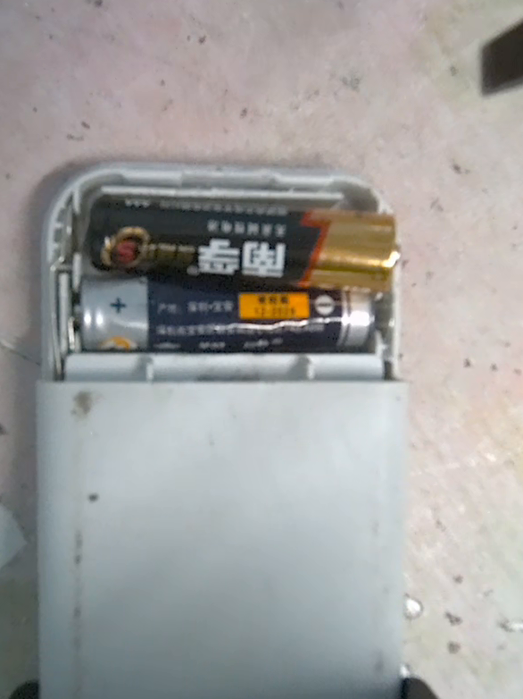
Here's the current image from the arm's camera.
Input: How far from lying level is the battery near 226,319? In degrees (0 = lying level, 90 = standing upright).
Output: 1 degree
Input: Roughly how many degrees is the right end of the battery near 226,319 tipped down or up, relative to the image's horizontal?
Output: 2 degrees down
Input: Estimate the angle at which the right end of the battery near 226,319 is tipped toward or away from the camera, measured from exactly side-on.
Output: 6 degrees away from the camera
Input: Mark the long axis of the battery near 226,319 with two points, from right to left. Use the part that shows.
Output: 374,324 and 78,313
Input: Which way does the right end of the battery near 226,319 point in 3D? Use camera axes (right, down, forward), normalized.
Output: [0.99, 0.03, 0.15]
